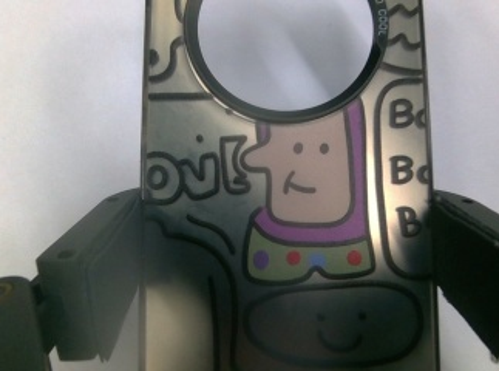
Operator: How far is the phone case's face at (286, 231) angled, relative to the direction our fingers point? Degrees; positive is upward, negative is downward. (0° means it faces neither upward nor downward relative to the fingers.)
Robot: 21
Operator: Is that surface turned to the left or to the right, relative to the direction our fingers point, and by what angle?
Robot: left by 2°
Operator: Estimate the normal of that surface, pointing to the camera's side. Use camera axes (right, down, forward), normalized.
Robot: [-0.04, -0.06, -1.00]
